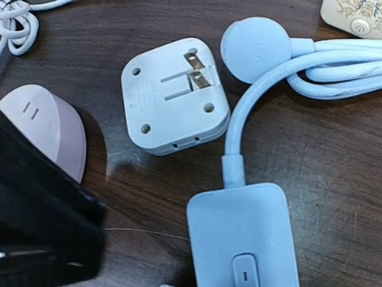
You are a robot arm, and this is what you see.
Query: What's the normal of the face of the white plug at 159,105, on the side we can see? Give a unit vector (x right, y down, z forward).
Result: x=-0.22, y=-0.30, z=-0.93
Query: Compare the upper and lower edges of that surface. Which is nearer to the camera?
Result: lower
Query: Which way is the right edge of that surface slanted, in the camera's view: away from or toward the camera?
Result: toward
